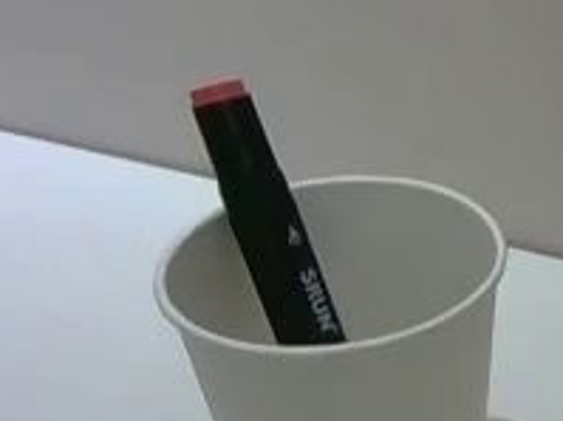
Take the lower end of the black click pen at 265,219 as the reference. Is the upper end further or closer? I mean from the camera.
closer
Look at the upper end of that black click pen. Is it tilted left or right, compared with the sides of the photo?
left
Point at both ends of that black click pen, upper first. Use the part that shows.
215,84 and 315,351
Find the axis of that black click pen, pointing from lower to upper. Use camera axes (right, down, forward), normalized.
x=-0.31, y=-0.93, z=-0.18
